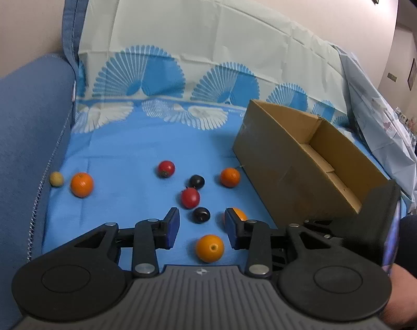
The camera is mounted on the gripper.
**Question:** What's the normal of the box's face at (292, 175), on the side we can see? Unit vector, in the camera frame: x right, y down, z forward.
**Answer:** x=-0.92, y=-0.02, z=-0.40

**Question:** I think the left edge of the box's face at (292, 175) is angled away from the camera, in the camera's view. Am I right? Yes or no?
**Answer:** Yes

